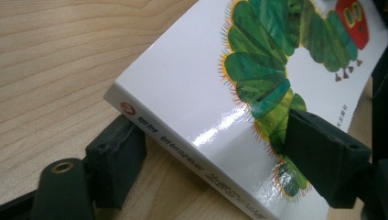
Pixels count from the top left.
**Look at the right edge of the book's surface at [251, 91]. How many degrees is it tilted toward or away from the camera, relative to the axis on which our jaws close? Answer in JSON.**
{"direction": "away", "degrees": 25}

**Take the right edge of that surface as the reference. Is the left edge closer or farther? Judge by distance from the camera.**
closer

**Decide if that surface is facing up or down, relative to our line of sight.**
up

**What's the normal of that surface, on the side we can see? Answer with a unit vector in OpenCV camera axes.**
[0.42, -0.19, -0.89]

